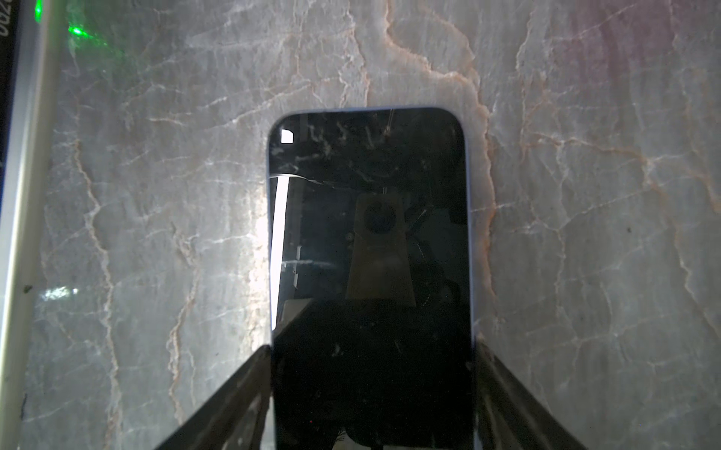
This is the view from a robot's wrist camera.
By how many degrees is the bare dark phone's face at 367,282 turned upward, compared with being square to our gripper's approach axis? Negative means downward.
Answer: 28
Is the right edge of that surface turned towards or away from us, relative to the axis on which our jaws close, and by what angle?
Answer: 1 deg towards.
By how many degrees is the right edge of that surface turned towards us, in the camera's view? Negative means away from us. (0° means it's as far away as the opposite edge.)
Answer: 1
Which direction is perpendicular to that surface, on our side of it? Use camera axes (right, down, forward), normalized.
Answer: (-0.04, 0.02, -1.00)
